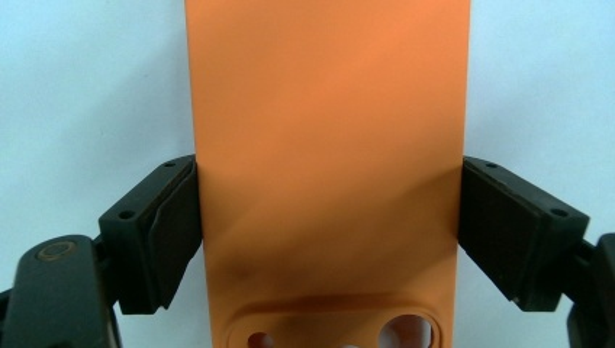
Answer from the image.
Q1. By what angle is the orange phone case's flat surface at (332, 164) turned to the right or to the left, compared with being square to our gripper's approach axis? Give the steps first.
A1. Normal (right, down, forward): x=0.00, y=0.16, z=-0.99
Fingers: x=0.00, y=-0.30, z=0.95
Result: 0°

